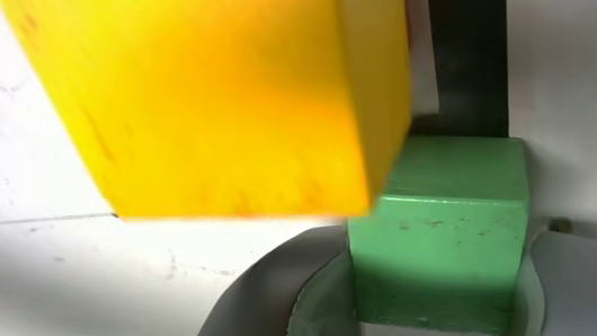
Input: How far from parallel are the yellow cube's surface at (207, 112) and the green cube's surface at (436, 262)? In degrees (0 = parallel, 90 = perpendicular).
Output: 4°.
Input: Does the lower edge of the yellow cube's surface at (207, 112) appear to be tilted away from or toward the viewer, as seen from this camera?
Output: Away.
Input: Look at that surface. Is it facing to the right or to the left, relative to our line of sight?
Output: Left.
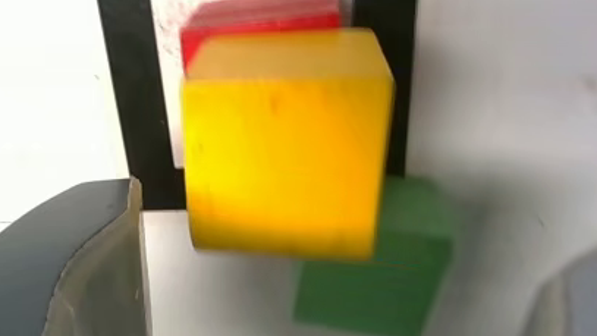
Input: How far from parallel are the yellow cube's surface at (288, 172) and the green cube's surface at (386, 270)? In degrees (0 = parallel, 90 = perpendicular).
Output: 5°.
